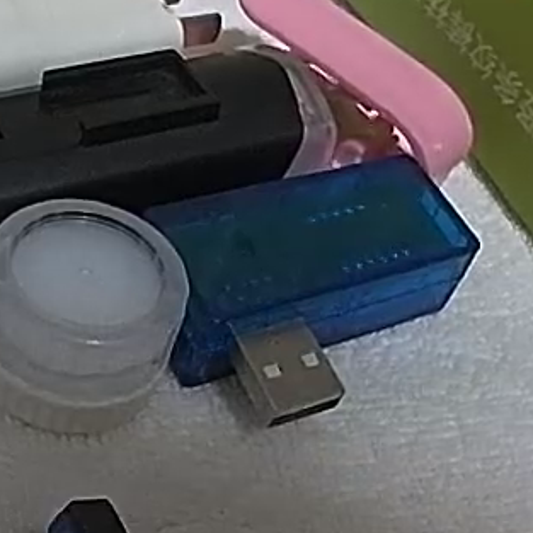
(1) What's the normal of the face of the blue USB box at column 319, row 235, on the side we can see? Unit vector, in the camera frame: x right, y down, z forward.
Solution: (0.33, -0.60, -0.73)
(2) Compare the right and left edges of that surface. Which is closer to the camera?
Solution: left
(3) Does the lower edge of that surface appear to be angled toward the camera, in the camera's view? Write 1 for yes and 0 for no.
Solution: 1
